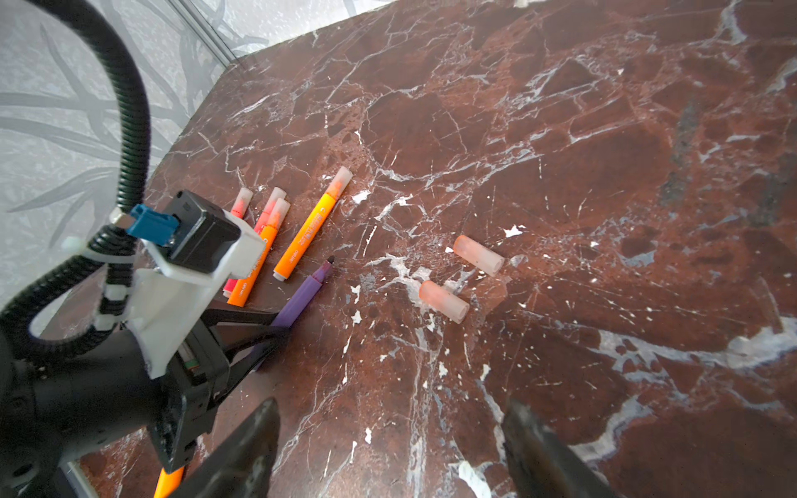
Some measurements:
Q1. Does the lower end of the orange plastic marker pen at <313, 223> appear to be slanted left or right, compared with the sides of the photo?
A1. Left.

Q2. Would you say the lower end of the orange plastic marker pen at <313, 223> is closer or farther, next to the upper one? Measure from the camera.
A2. Closer.

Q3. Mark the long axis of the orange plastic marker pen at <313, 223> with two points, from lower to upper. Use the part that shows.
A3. <277, 279> and <348, 169>

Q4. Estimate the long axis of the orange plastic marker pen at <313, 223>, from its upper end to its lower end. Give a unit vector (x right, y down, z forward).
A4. (-0.49, 0.83, -0.26)

